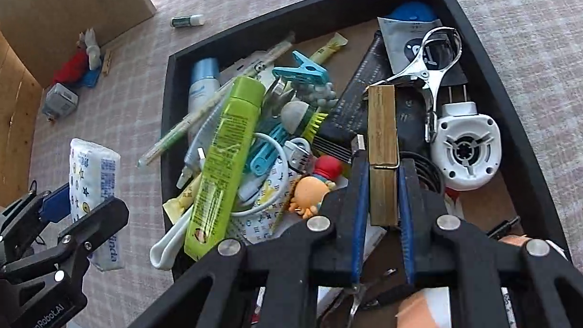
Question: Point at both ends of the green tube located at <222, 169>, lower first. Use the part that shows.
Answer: <199, 261> and <255, 79>

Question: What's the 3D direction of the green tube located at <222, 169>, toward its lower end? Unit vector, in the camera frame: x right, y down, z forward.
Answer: x=-0.31, y=0.95, z=-0.03

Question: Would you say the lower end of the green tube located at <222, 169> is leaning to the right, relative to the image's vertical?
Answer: nope

